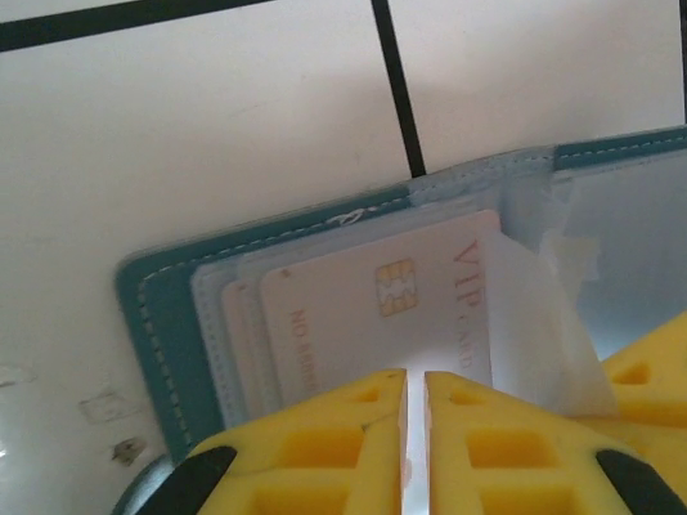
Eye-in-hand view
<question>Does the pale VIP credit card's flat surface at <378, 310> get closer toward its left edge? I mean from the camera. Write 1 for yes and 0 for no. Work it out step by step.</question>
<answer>Normal (right, down, forward): [0.37, 0.18, -0.91]
Result: 1</answer>
